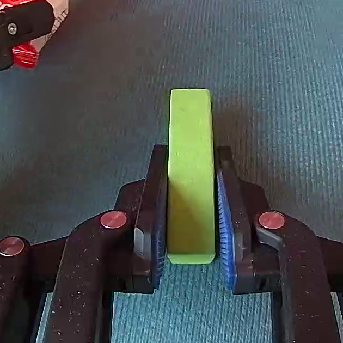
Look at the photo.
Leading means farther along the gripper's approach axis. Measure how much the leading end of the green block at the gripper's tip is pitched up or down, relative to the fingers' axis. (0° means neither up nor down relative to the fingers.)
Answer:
34° up
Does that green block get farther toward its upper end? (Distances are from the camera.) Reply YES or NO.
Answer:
YES
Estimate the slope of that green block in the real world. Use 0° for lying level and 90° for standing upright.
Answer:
1°
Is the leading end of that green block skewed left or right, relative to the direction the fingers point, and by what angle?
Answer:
0°
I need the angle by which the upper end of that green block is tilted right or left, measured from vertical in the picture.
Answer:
1° left
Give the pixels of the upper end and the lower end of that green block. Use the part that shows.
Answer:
(189,89) and (191,264)
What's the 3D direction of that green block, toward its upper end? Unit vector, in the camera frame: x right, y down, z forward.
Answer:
(0.02, -0.92, 0.40)
